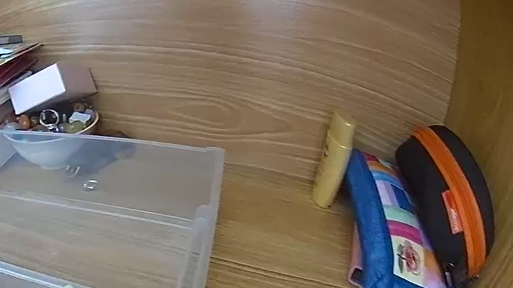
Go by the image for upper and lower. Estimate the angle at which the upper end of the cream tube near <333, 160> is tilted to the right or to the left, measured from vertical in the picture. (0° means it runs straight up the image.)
right by 16 degrees
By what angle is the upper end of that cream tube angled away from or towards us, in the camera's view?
towards by 25 degrees
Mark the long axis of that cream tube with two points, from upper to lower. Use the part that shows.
<345, 113> and <318, 206>
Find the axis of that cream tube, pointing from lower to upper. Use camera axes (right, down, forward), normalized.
[0.18, -0.88, -0.43]
